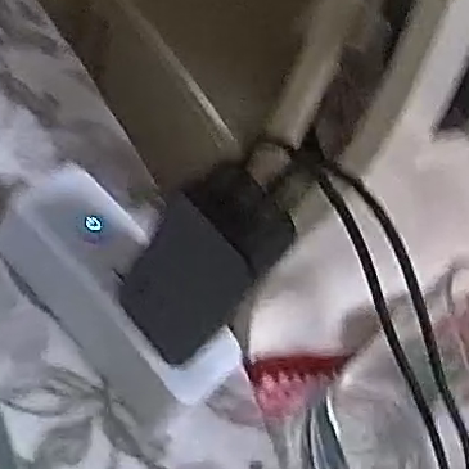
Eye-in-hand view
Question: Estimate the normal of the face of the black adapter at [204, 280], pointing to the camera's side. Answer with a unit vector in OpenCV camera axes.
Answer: [-0.49, 0.40, -0.77]

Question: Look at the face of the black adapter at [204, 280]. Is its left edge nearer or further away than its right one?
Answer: further away

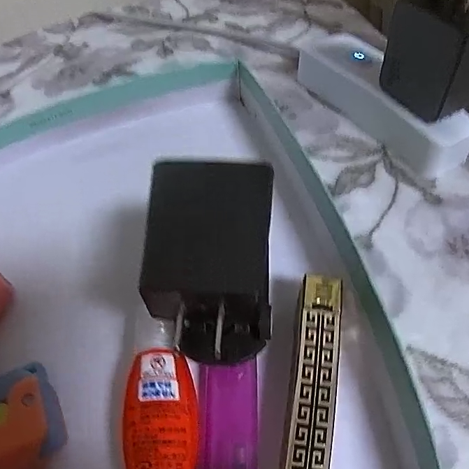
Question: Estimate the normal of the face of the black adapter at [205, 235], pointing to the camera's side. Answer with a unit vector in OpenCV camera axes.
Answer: [0.00, -0.51, -0.86]

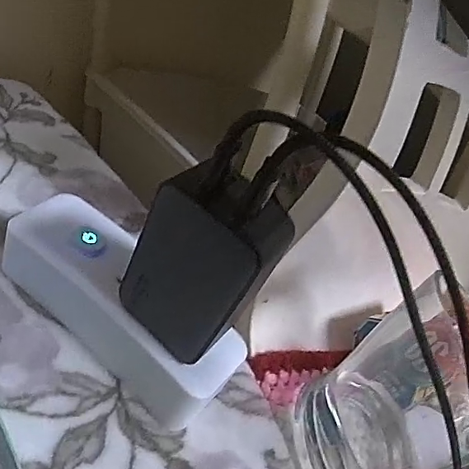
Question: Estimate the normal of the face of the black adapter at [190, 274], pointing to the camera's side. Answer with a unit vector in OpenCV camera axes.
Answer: [-0.41, 0.37, -0.83]

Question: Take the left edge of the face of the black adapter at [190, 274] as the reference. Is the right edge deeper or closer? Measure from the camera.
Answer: closer

